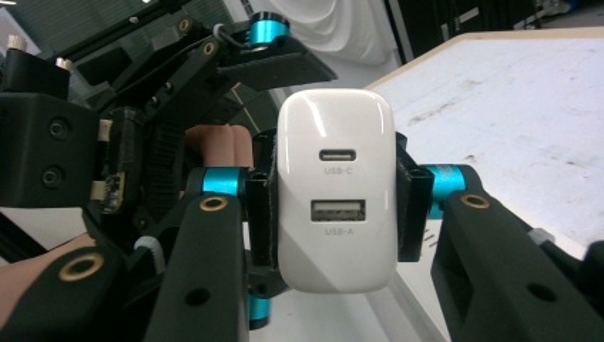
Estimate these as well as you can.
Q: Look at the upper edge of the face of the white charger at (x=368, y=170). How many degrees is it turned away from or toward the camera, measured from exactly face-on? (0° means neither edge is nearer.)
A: 4° away.
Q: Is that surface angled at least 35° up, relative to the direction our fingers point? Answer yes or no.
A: No.
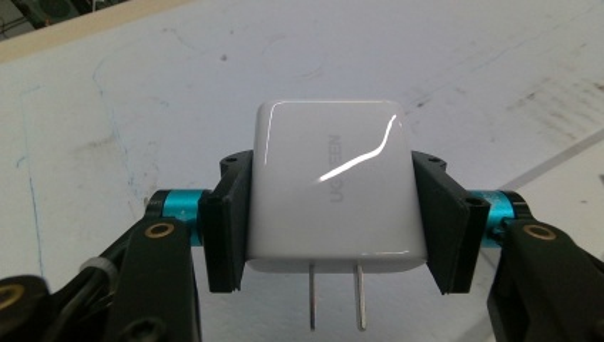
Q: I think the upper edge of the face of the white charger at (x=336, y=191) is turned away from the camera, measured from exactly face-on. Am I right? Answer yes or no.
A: Yes.
